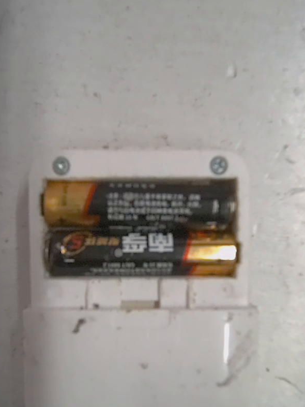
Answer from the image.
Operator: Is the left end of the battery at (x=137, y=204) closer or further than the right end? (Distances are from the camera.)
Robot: closer
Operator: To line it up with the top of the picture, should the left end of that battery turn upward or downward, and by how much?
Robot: 0°
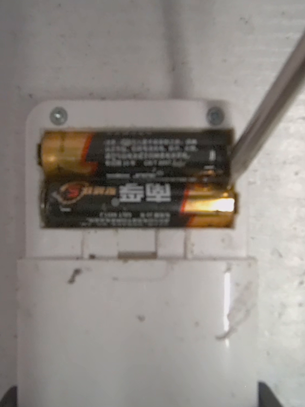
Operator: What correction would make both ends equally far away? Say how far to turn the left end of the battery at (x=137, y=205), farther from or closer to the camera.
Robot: turn it farther from the camera by 2°
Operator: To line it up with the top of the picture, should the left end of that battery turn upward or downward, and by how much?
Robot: 0°
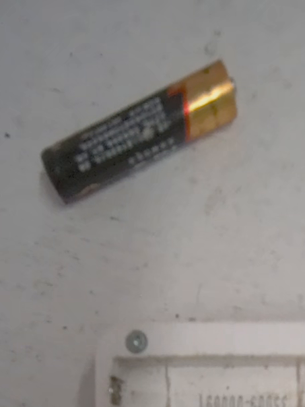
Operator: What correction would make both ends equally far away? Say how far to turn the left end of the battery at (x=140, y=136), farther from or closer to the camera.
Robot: turn it closer to the camera by 1°
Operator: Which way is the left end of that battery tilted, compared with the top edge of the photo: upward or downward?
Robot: downward
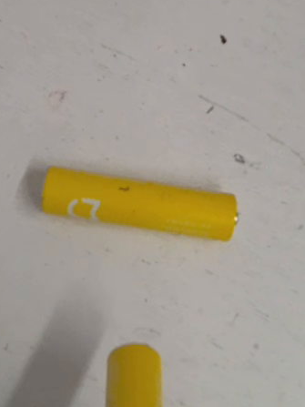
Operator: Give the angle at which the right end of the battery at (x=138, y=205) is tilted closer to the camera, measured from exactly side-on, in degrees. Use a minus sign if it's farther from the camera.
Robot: -4
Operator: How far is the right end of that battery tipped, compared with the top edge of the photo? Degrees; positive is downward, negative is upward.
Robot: 9
